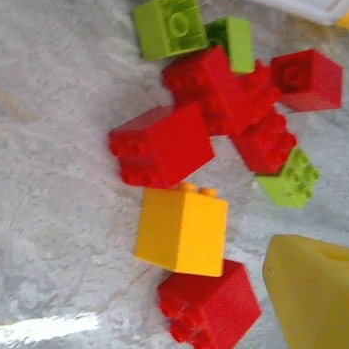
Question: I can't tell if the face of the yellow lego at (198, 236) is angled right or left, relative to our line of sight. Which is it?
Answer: Right.

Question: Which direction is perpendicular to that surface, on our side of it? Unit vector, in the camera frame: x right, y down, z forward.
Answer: [0.67, 0.01, -0.74]

